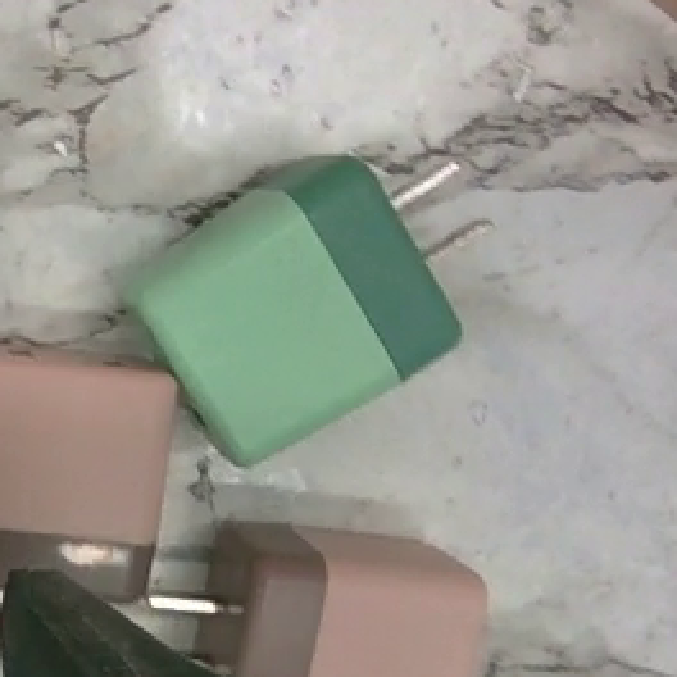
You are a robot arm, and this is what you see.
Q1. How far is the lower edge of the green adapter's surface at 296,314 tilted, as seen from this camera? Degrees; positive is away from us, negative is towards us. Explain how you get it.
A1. Normal (right, down, forward): x=0.31, y=0.15, z=-0.94
Result: 8

